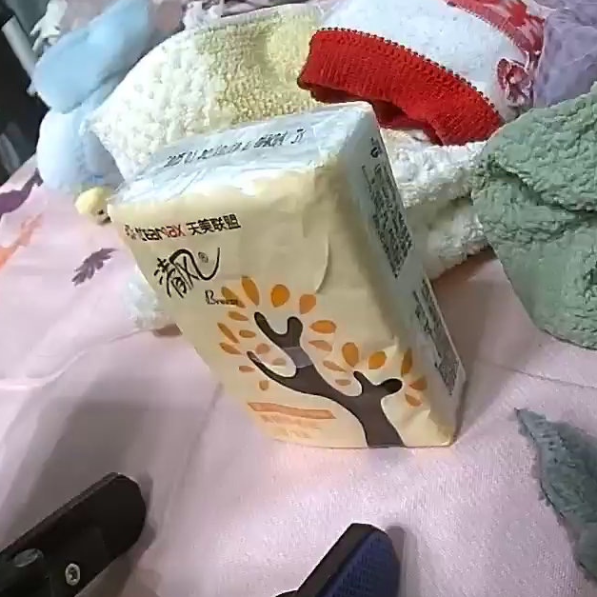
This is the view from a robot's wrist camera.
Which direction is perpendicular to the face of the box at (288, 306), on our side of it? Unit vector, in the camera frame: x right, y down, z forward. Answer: (-0.34, 0.68, -0.65)
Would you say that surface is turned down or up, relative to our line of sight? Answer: down
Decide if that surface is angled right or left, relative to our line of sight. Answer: left
